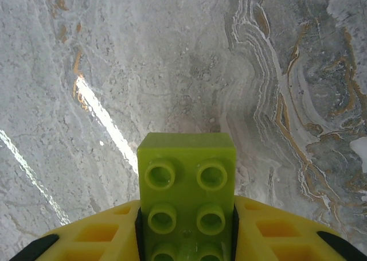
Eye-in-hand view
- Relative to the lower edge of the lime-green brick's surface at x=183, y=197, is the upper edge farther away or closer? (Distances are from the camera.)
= closer
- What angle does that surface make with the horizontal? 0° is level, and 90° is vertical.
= 4 degrees
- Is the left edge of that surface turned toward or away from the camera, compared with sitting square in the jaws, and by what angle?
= 1 degree away
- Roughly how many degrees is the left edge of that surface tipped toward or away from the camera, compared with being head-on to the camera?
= 2 degrees away
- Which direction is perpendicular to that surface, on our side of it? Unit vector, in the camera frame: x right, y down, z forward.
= (-0.02, 0.20, -0.98)
